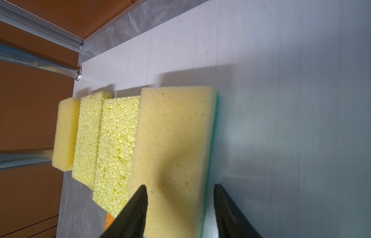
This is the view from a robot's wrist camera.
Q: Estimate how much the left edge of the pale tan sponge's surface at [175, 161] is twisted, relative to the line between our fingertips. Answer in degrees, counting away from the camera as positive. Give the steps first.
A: Normal (right, down, forward): [-0.54, -0.07, -0.84]
Line between the fingertips: [1.00, 0.00, 0.05]
Result: 36
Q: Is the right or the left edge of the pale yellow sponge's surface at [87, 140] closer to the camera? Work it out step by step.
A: Normal (right, down, forward): [-0.55, -0.08, -0.83]
Result: Right
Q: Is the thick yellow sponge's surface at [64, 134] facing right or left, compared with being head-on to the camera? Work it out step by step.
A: Normal (right, down, forward): [-0.50, -0.08, -0.86]
Result: Left
